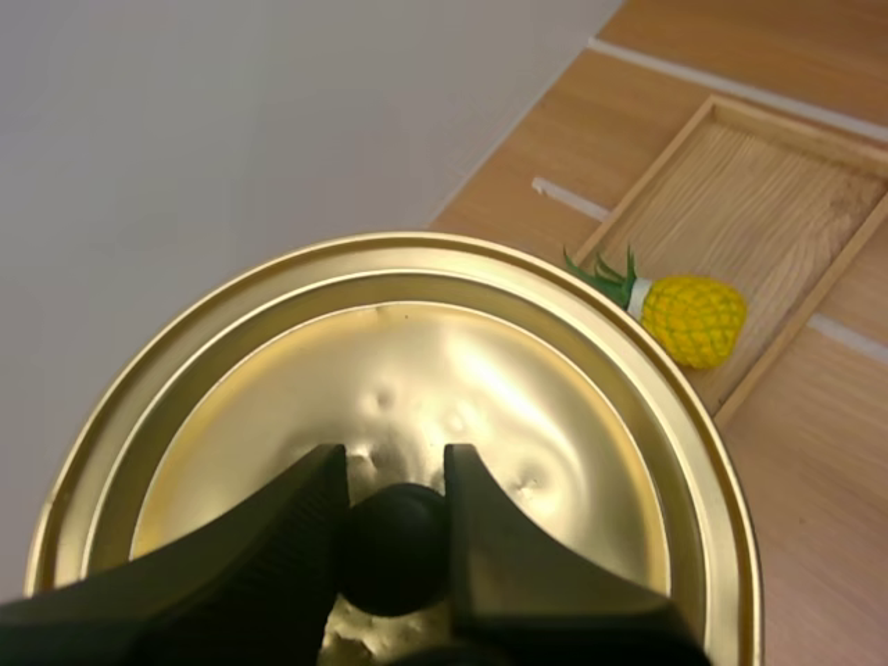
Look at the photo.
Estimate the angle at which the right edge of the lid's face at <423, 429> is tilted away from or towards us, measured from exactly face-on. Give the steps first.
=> Normal (right, down, forward): (-0.03, -0.23, -0.97)
Result: towards by 4 degrees
